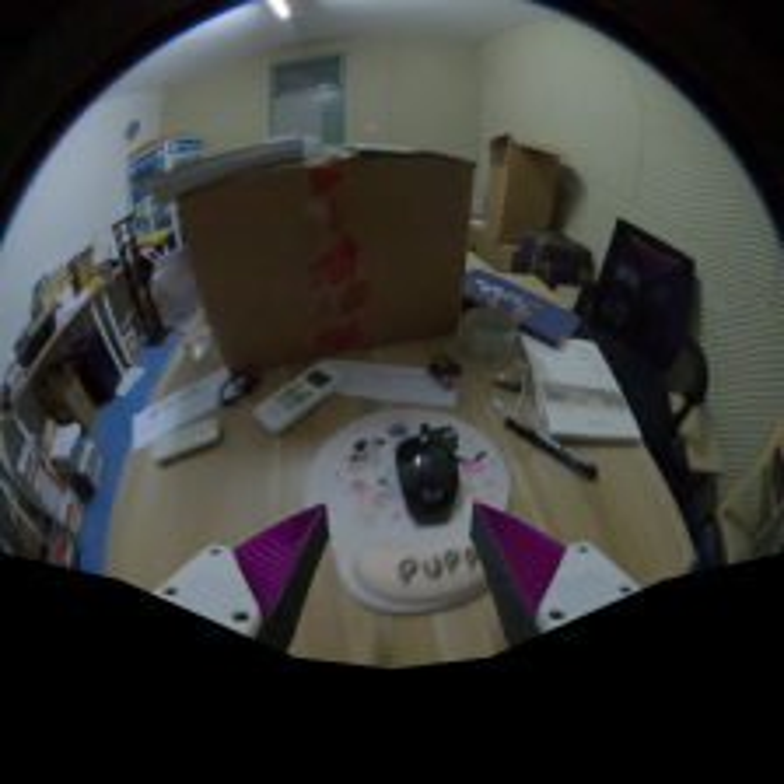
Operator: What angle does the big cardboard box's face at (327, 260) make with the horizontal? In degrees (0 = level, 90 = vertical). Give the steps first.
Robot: Normal (right, down, forward): [0.30, 0.67, -0.68]
Up: [-0.01, -0.73, -0.68]
Result: 88°
